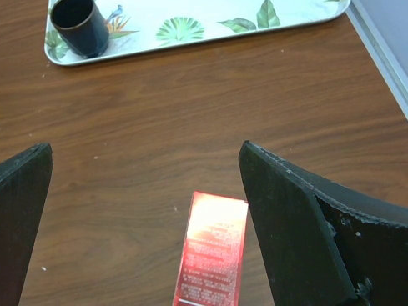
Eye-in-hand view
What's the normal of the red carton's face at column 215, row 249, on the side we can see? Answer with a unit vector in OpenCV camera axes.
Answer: x=-0.02, y=-0.35, z=-0.94
